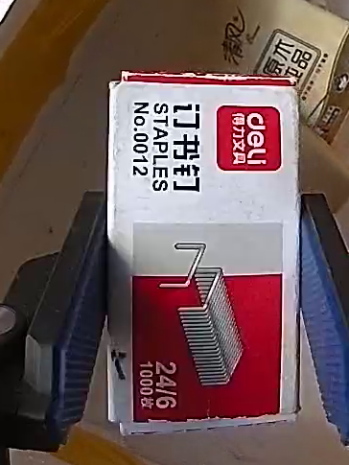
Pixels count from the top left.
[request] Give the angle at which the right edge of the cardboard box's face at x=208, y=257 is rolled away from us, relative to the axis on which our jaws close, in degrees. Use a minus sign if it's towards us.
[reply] 7
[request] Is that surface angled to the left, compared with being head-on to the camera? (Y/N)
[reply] N
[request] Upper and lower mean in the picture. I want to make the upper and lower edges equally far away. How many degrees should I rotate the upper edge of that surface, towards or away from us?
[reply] turn it away from us by 5°
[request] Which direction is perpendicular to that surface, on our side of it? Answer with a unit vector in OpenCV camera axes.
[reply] (0.08, 0.05, -1.00)
